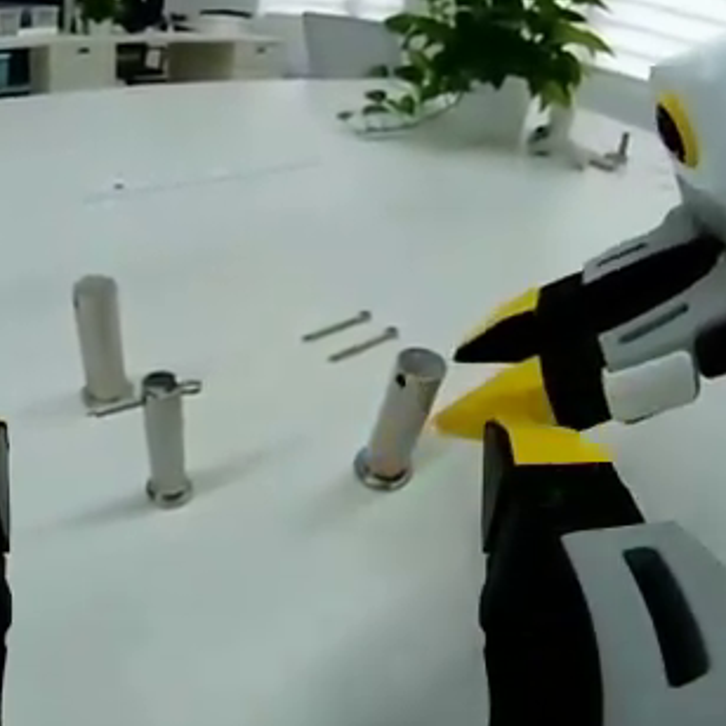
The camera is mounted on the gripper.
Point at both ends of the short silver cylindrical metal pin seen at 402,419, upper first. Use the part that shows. 426,349 and 373,488
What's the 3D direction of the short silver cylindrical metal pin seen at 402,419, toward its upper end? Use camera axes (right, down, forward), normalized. x=0.19, y=-0.76, z=-0.62
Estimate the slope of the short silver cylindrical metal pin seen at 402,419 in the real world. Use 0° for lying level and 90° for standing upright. 90°
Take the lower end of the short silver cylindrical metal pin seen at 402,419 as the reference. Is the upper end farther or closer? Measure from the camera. closer
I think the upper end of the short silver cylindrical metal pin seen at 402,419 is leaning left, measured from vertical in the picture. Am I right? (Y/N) N
